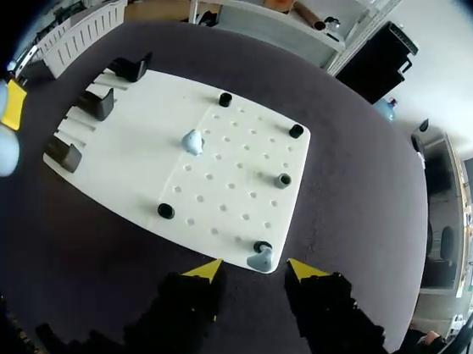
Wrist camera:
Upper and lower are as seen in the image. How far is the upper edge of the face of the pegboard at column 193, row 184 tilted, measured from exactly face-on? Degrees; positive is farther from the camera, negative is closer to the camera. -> 17
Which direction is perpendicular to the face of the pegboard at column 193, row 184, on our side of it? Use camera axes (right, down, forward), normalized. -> (0.18, -0.32, -0.93)
